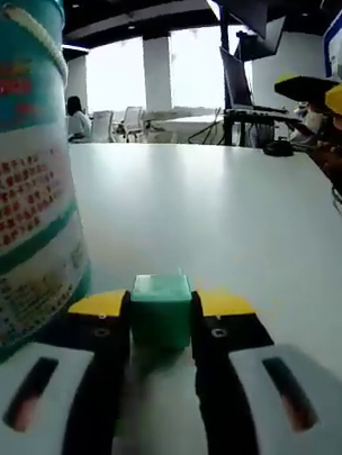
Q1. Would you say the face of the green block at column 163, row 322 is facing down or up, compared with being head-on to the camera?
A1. Down.

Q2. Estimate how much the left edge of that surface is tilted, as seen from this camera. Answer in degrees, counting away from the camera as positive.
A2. 9

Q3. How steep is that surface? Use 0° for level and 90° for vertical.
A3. 72 degrees.

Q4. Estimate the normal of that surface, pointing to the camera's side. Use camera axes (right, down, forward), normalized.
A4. (-0.09, 0.19, -0.98)

